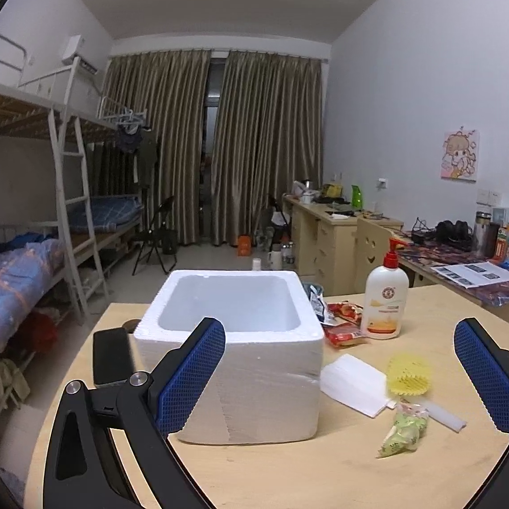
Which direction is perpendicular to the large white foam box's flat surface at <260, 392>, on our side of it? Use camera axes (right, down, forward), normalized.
[0.02, 0.30, -0.95]
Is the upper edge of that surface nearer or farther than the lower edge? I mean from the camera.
nearer
